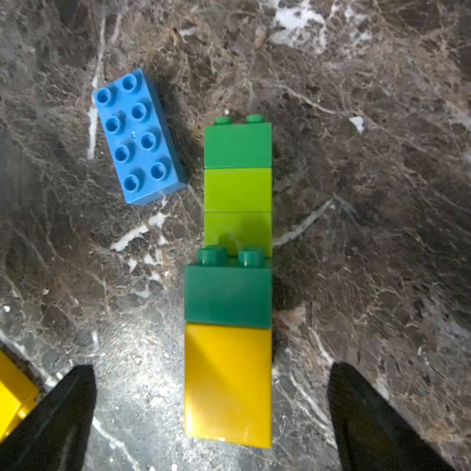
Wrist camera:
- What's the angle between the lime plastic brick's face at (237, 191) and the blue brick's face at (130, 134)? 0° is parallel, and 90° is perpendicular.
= 1 degree
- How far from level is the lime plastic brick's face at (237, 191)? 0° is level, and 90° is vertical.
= 2 degrees
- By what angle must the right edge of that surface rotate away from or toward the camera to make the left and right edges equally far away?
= Turn it away from the camera by 7 degrees
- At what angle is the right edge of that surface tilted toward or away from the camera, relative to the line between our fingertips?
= Toward by 12 degrees
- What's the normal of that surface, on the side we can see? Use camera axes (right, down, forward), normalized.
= x=-0.13, y=0.03, z=-0.99
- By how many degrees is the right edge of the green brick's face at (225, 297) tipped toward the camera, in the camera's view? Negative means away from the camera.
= 9
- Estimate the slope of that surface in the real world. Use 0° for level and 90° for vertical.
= 0 degrees
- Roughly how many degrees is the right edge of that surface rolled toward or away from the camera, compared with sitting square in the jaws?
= Toward by 12 degrees
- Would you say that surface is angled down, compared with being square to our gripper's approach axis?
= No
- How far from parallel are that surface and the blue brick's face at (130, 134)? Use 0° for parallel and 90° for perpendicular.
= 1 degree
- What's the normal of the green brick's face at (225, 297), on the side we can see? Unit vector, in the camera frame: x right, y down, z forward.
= x=-0.11, y=0.06, z=-0.99
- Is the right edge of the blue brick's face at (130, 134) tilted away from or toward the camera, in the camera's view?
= Toward
